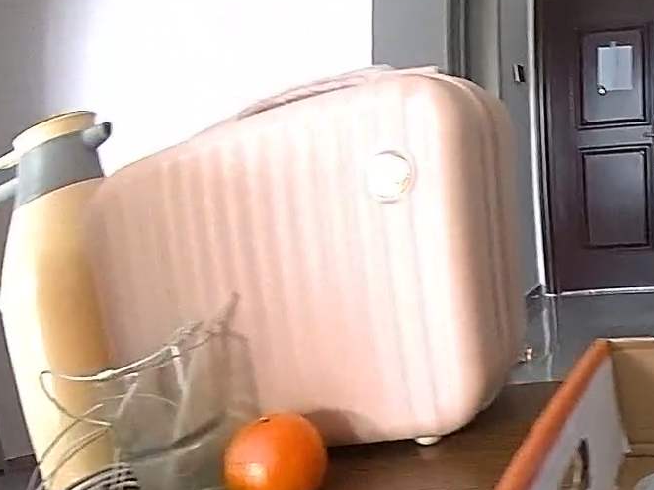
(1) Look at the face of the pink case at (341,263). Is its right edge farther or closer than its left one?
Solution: closer
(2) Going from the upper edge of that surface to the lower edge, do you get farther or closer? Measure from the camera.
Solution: farther
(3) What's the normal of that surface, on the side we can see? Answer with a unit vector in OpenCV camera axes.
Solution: x=-0.42, y=0.16, z=-0.89
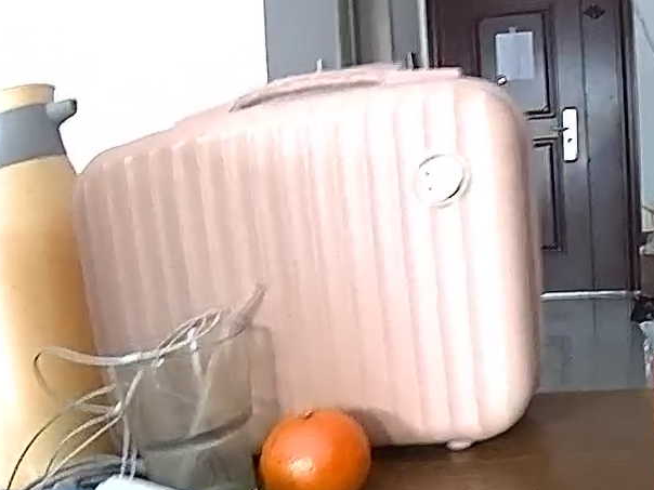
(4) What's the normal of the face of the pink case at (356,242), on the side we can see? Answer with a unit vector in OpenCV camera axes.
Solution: x=-0.27, y=0.15, z=-0.95
